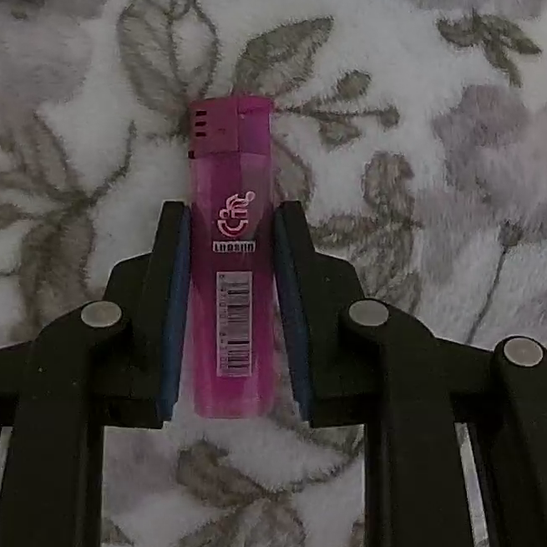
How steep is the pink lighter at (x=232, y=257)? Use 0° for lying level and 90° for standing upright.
4°
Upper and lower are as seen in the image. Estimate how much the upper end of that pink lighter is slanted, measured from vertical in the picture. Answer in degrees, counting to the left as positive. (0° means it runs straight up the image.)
2
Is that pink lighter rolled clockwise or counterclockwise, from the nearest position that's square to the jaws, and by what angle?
counterclockwise by 3°
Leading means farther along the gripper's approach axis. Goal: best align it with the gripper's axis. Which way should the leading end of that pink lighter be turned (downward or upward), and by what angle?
turn it downward by 58°
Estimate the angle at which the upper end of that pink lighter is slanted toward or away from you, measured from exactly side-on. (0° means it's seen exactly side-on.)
toward me by 2°
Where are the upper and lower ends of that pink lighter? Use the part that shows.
(x=226, y=95) and (x=238, y=417)
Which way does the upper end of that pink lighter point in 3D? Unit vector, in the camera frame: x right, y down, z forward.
(-0.05, -1.00, -0.07)
